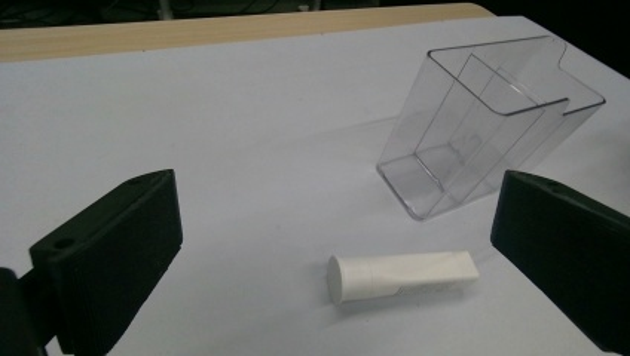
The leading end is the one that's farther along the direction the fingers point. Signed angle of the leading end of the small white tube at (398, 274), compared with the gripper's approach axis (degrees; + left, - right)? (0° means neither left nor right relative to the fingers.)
-73
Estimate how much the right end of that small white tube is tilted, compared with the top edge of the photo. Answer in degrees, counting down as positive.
-8
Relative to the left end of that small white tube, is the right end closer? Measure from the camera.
no
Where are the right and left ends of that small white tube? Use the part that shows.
(476, 263) and (327, 284)
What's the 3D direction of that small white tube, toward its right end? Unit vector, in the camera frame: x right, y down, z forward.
(0.96, -0.03, 0.29)
